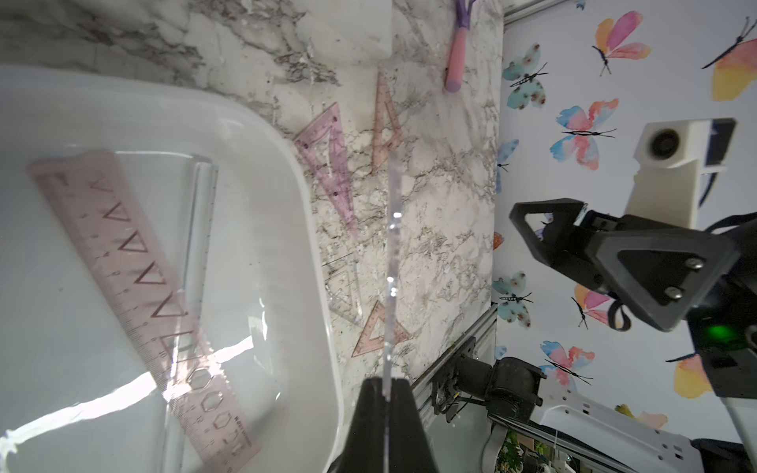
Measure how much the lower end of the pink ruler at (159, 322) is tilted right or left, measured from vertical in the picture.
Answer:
29° right.
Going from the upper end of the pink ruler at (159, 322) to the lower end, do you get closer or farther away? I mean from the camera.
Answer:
Farther away.
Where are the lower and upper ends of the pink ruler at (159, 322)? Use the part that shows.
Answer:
(241, 467) and (66, 156)
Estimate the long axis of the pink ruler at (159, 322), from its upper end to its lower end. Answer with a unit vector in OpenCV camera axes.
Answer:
x=0.19, y=0.92, z=0.34
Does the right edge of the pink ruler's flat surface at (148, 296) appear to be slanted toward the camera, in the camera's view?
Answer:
No.
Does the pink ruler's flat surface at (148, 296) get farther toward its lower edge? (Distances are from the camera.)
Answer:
Yes.
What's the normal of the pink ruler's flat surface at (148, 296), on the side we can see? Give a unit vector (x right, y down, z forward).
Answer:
x=0.77, y=0.08, z=-0.63
